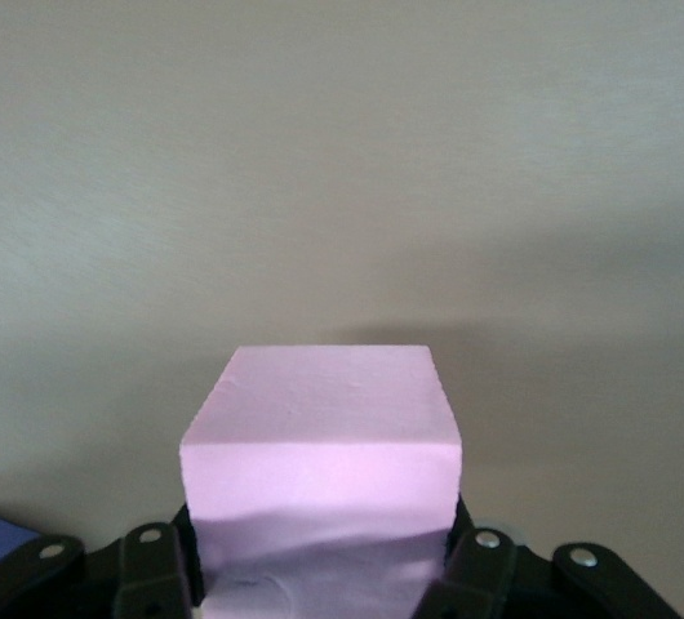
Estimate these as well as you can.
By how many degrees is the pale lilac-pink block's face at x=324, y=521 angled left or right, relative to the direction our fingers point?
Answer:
right by 3°
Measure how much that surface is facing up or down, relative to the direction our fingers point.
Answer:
down by 11°
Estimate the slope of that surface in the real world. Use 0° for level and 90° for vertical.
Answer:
7°
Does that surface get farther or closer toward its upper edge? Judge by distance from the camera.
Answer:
closer
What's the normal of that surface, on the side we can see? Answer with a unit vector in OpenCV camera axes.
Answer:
[0.01, 0.27, -0.96]
